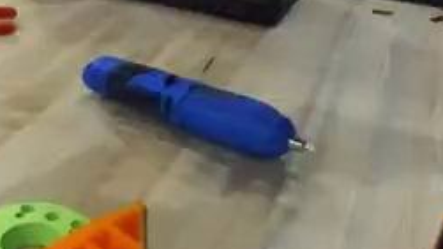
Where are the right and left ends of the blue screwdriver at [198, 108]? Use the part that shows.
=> [312, 151] and [85, 66]
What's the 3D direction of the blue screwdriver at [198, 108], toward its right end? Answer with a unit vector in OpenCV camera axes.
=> (0.85, 0.33, -0.42)
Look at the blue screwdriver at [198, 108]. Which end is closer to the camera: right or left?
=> Right.
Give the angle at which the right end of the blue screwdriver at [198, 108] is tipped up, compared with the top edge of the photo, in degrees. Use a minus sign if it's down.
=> -21
